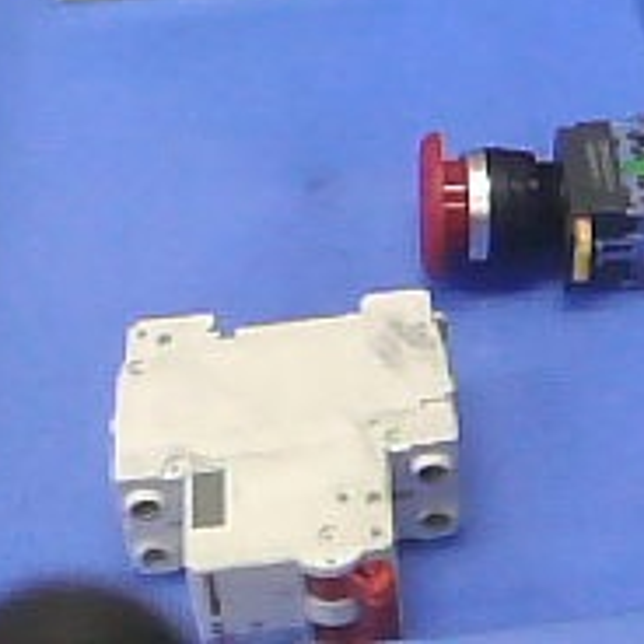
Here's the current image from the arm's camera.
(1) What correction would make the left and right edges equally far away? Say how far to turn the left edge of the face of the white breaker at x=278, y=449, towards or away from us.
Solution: turn it 7 degrees towards us
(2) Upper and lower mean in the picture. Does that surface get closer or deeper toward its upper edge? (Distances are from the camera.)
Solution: deeper
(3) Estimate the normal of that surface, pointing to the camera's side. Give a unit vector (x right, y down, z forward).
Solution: (-0.08, -0.62, -0.78)
